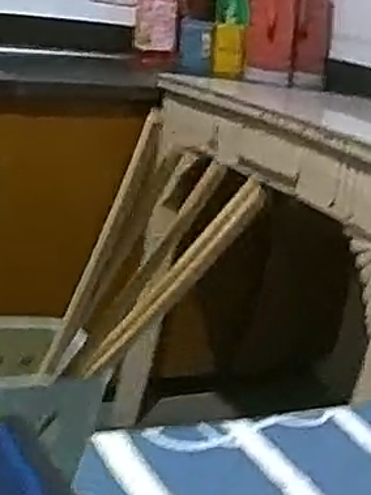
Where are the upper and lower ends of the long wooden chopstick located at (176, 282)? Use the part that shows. (264, 185) and (82, 375)
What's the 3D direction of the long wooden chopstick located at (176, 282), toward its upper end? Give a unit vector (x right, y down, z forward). (0.69, -0.70, -0.20)
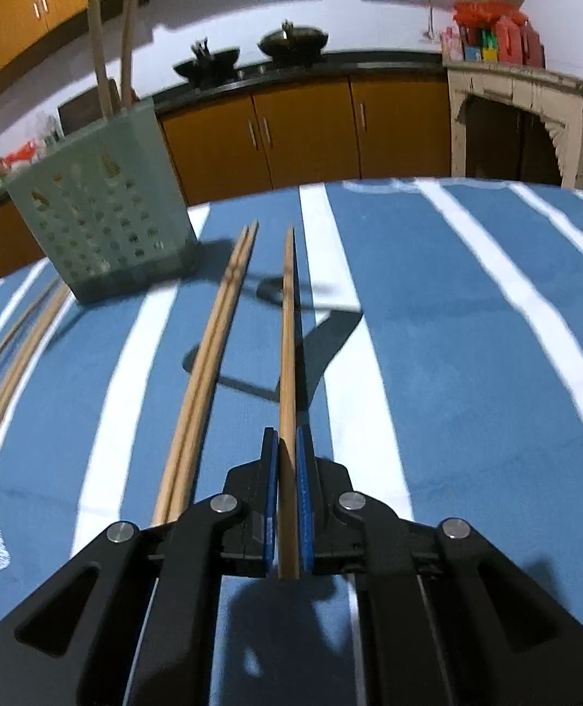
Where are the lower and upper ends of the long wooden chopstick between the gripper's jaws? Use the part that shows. (287, 579) and (288, 226)
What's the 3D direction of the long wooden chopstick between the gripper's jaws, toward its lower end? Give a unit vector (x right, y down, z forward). (0.01, 0.69, -0.73)
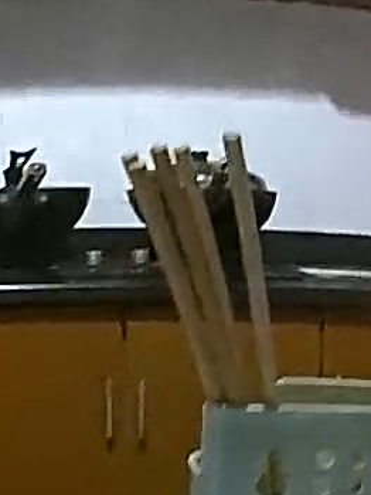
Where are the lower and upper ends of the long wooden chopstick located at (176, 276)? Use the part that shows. (215, 401) and (133, 153)
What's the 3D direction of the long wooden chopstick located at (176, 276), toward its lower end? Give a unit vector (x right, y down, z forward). (0.27, 0.87, 0.40)
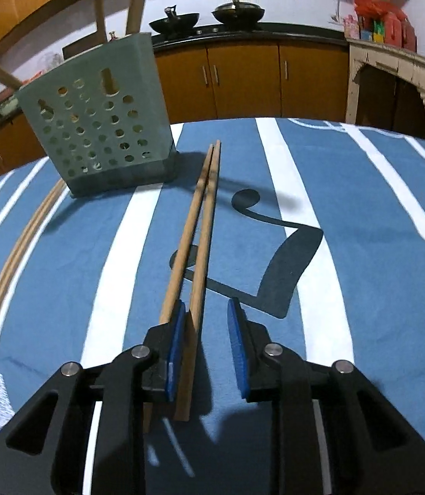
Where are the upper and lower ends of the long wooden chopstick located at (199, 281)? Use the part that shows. (218, 140) and (180, 421)
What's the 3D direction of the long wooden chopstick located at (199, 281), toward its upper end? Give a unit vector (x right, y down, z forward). (0.09, -0.78, 0.61)
